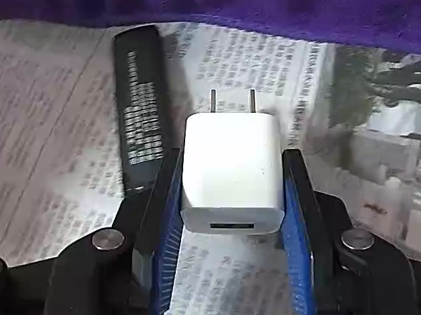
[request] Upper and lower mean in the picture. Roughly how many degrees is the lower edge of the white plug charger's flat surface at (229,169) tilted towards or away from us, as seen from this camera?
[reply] 22 deg towards us
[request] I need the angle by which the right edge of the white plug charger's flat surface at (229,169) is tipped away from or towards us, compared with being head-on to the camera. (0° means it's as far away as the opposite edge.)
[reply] 7 deg towards us
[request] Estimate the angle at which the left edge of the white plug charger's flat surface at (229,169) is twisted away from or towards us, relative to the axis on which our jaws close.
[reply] 7 deg away from us
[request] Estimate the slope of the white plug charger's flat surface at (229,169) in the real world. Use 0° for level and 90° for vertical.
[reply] 4 deg
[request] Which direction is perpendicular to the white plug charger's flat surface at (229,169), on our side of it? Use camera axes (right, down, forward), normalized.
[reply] x=-0.16, y=-0.40, z=-0.90
